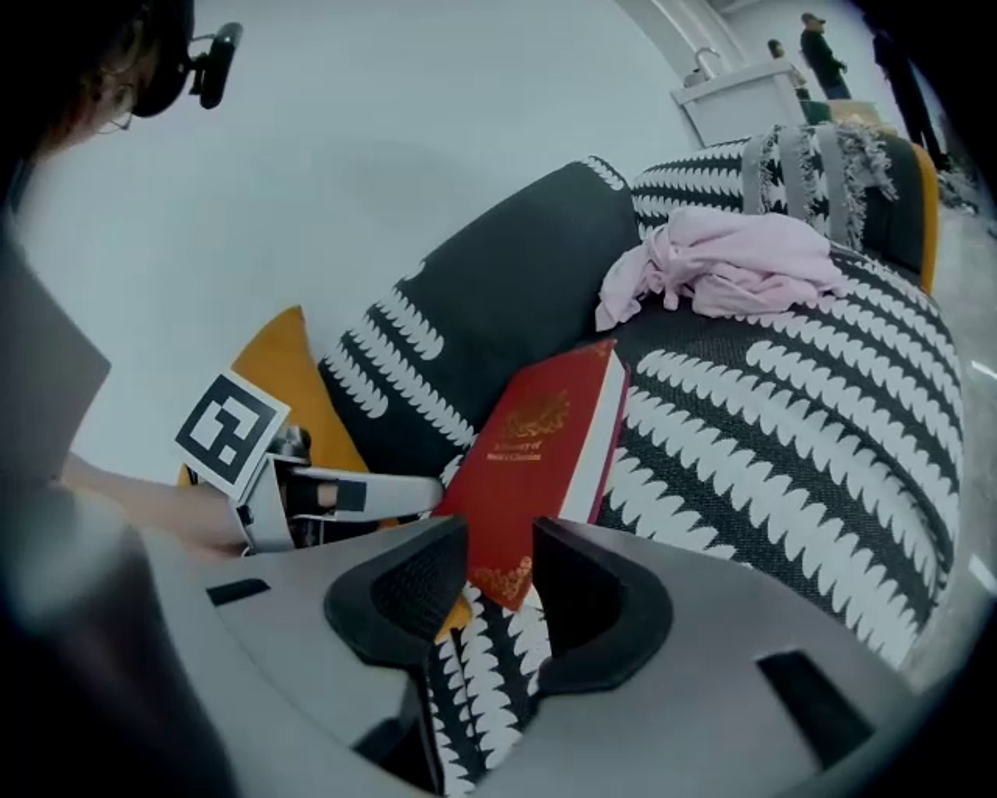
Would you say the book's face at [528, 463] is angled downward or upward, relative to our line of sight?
up

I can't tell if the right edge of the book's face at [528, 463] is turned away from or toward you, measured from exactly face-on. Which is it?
toward

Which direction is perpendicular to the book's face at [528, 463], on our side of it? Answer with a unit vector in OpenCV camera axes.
x=-0.62, y=-0.62, z=-0.47

